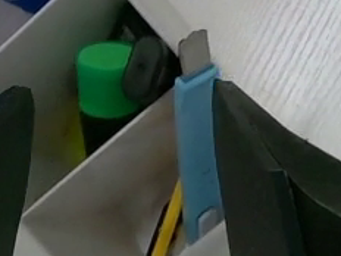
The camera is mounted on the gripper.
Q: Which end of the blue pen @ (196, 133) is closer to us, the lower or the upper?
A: The upper end.
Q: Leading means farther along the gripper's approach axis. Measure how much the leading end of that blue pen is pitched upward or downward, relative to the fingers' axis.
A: 73° upward.
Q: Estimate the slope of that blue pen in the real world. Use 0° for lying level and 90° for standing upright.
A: 46°.
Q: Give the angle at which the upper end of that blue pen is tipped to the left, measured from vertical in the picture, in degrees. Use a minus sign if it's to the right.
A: 5
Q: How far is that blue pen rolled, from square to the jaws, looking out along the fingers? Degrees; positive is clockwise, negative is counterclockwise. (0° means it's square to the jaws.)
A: -6
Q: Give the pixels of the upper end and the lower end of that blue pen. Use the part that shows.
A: (188, 30) and (205, 241)
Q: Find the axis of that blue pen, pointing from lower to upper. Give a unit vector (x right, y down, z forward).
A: x=-0.08, y=-0.73, z=-0.68
